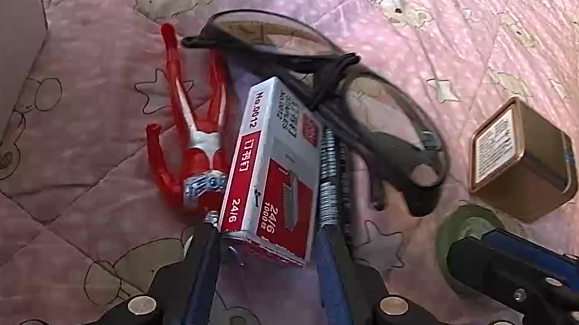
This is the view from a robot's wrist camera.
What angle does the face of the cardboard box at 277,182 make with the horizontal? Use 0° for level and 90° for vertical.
31 degrees.
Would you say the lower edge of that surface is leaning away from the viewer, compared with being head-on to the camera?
No.
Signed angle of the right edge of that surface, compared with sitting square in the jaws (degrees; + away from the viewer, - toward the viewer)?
43
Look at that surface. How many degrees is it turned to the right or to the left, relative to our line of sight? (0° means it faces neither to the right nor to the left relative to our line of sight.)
46 degrees right.
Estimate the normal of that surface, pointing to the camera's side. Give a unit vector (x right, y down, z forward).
[0.73, -0.23, -0.64]
